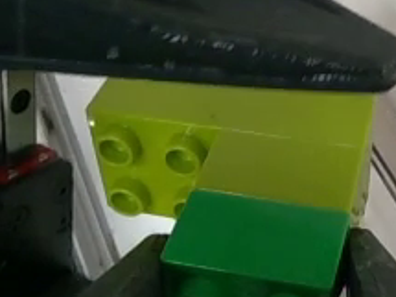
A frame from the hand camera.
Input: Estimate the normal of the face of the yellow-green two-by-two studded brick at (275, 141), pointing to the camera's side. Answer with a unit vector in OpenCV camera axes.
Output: x=-0.08, y=-0.75, z=-0.66
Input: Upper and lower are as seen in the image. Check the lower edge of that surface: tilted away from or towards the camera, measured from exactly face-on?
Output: towards
